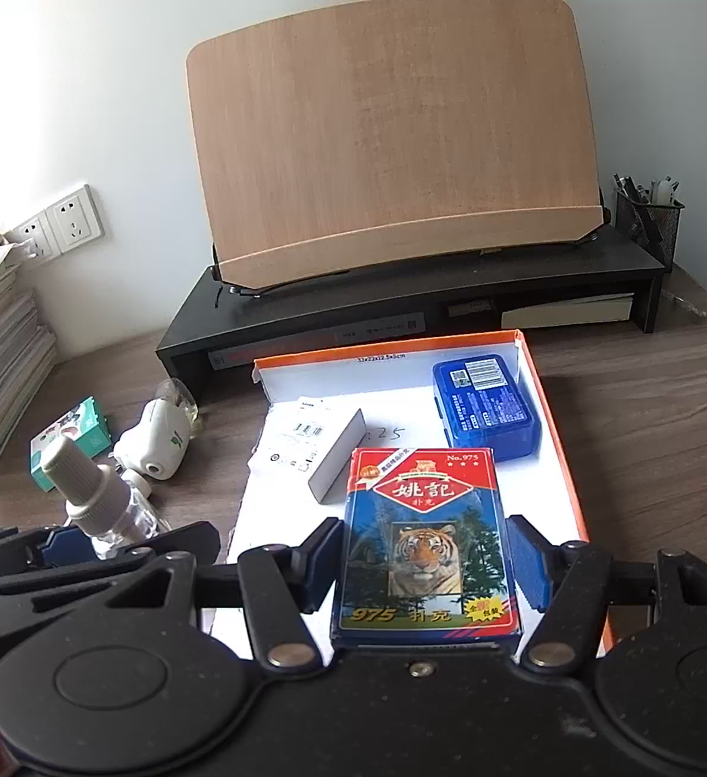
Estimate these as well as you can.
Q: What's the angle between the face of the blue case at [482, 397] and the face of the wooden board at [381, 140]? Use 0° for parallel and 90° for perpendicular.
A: 75 degrees
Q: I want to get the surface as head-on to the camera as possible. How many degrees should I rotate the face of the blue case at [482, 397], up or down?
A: turn it down by 48 degrees
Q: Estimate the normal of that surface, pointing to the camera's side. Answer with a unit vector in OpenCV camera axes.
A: x=-0.23, y=-0.76, z=-0.61
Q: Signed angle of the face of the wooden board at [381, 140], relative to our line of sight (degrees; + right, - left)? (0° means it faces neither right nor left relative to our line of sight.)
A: 0
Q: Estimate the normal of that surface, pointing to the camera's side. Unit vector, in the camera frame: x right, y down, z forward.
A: x=-0.06, y=0.40, z=-0.91
